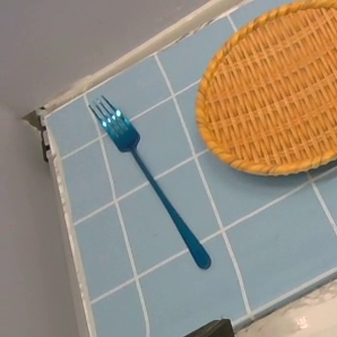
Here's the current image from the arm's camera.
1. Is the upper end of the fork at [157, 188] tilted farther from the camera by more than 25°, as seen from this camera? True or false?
True.
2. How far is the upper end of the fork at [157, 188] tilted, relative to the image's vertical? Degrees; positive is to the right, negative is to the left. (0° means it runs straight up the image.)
-33
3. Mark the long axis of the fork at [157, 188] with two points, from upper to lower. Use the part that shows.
[99, 97] and [208, 268]
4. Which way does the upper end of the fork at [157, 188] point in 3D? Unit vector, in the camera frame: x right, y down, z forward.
x=-0.37, y=-0.61, z=0.71
